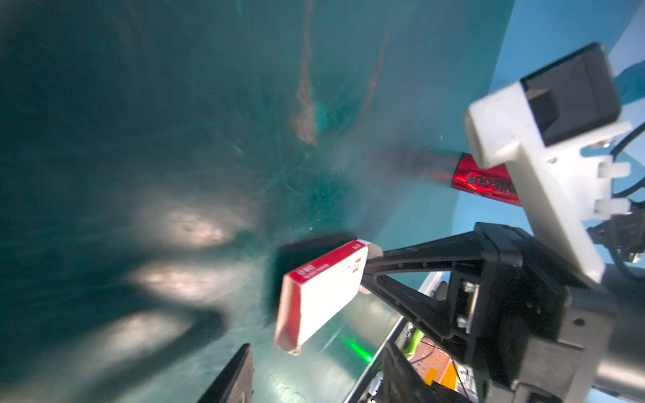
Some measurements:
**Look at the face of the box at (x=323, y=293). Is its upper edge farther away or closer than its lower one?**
Closer

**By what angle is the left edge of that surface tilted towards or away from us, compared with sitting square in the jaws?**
Towards us by 49 deg

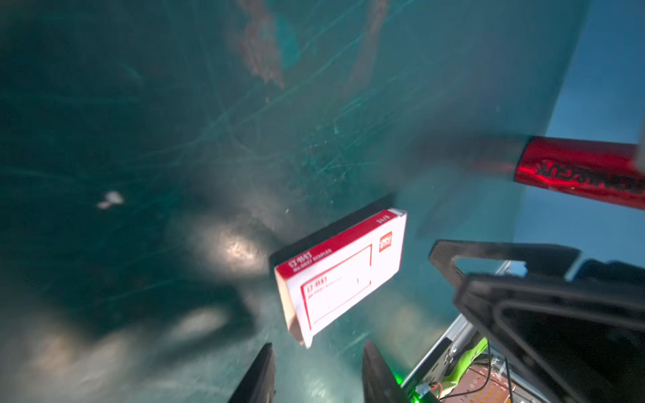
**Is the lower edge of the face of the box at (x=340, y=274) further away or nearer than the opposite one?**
Further away

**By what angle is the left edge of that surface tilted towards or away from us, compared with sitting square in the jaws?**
Towards us by 34 deg

